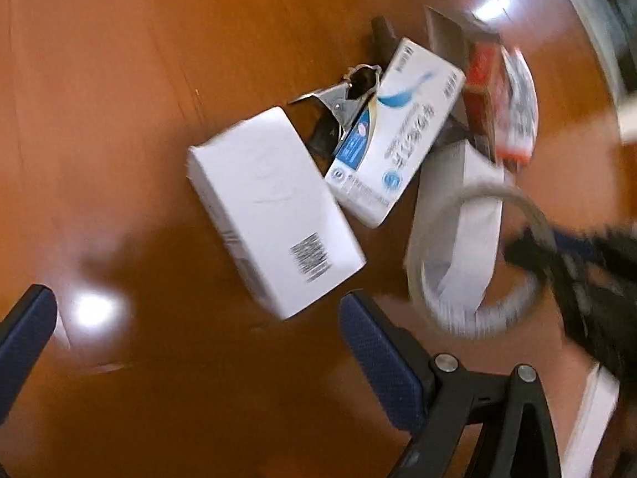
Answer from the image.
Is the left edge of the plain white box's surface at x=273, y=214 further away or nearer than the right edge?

Nearer.

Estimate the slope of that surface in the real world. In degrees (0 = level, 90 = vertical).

5 degrees.

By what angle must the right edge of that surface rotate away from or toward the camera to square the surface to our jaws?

0 degrees.

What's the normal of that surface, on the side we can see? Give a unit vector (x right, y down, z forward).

[0.38, 0.03, -0.92]

